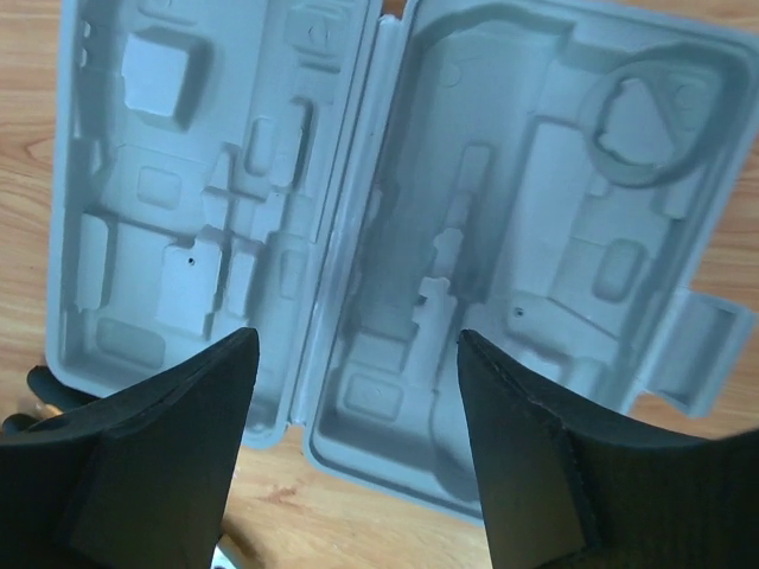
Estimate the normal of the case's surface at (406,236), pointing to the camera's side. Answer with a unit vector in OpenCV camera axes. x=-0.16, y=0.20, z=-0.97
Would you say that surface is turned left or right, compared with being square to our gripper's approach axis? Left.
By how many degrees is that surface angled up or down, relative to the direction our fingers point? 38° up.
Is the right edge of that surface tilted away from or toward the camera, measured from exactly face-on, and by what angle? 6° toward the camera.
